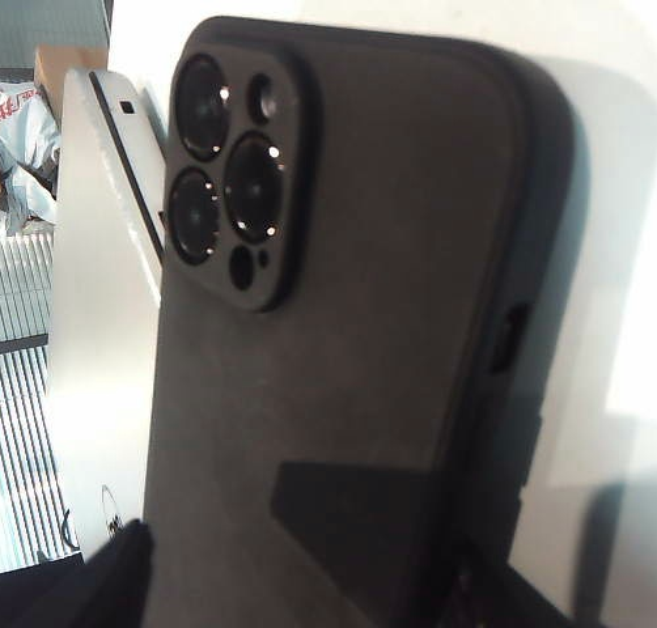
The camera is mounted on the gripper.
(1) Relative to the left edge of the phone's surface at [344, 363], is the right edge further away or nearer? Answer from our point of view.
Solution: Nearer.
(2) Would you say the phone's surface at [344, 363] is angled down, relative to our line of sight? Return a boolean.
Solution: True
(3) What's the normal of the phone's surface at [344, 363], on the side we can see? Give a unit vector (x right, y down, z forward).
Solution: x=-0.75, y=0.14, z=-0.64
